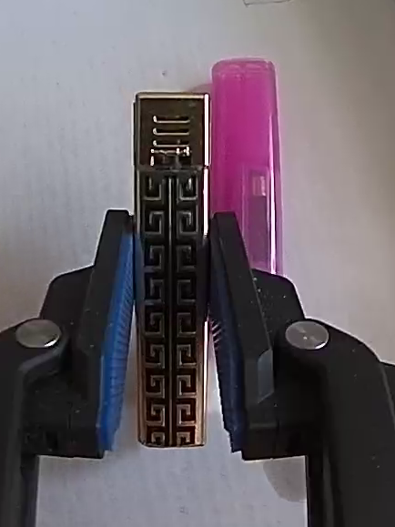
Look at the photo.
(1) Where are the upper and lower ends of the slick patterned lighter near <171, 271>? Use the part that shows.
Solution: <171, 93> and <170, 448>
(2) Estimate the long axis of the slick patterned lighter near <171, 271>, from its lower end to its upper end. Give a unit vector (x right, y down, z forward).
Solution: x=0.00, y=-0.98, z=-0.22
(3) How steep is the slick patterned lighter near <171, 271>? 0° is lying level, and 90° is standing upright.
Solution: 27 degrees
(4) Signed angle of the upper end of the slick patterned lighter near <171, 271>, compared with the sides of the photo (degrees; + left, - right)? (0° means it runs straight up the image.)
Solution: 0
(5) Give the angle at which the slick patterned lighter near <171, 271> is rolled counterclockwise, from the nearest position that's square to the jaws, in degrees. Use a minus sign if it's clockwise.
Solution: 0
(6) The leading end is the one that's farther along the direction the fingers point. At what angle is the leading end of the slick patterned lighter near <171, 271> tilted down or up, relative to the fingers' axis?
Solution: 69 degrees up
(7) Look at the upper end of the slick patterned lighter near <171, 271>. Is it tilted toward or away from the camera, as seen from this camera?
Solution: toward the camera
